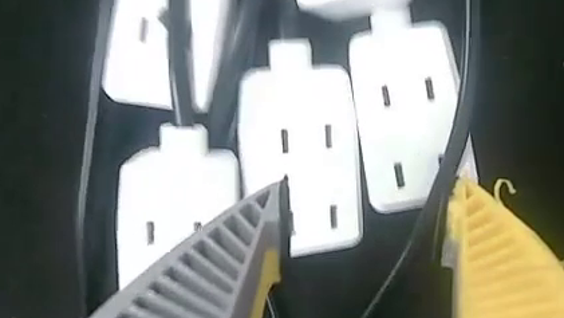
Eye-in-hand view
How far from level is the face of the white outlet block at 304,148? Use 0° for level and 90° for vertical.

9°

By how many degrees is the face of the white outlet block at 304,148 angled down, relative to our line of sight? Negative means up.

-3

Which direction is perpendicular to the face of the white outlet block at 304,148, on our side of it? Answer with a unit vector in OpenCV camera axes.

(-0.01, -0.04, -1.00)

